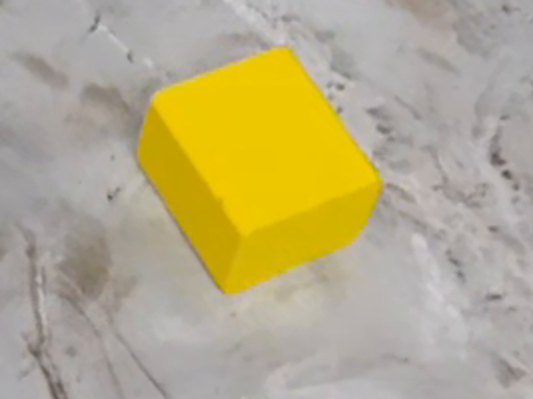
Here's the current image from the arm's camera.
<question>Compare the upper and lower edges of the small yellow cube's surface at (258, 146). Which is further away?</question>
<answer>Upper.</answer>
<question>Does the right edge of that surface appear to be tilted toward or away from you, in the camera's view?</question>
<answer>Away.</answer>
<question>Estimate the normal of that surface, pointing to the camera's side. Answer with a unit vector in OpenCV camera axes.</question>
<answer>x=0.23, y=-0.62, z=-0.75</answer>
